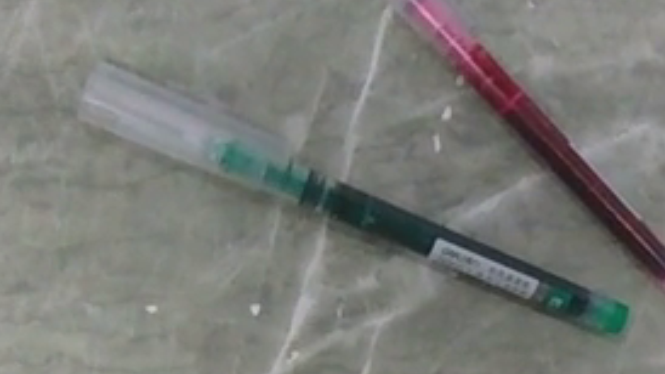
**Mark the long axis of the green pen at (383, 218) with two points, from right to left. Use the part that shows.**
(625, 331) and (87, 81)

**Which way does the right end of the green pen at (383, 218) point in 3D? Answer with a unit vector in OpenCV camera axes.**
[0.91, 0.40, 0.07]

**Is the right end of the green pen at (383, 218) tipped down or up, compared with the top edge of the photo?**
Down

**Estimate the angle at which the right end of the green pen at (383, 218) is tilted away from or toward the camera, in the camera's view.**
7 deg away from the camera

